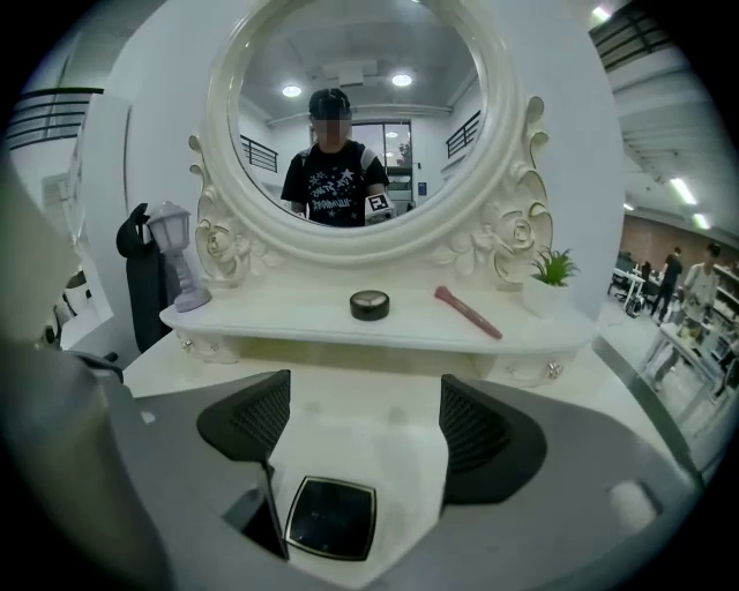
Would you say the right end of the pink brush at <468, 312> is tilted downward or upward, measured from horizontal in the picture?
Downward

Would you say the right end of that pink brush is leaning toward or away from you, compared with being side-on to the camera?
Toward me

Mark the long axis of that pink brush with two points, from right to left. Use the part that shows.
<501, 338> and <436, 288>

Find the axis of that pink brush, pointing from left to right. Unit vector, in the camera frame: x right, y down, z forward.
(0.23, 0.42, -0.88)

